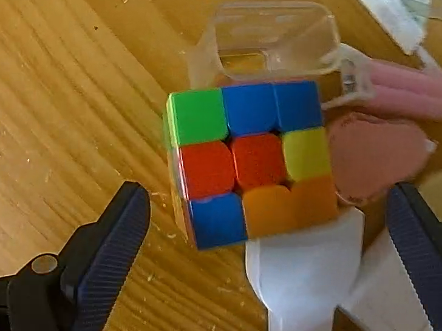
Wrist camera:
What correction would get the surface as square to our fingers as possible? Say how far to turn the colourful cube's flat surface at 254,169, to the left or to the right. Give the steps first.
Normal (right, down, forward): (0.19, 0.01, -0.98)
Fingers: (0.10, -0.46, 0.88)
Result: turn it 19 degrees left
